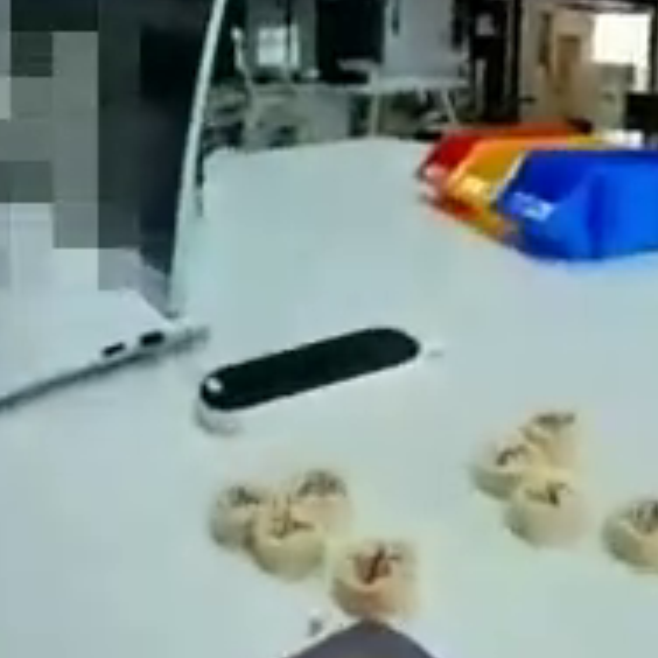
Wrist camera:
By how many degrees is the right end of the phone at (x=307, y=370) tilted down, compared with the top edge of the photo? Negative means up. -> -17
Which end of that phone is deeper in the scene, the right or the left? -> The right end
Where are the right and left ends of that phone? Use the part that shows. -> (x=418, y=336) and (x=197, y=406)
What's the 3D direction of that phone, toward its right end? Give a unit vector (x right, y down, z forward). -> x=0.89, y=-0.24, z=0.38
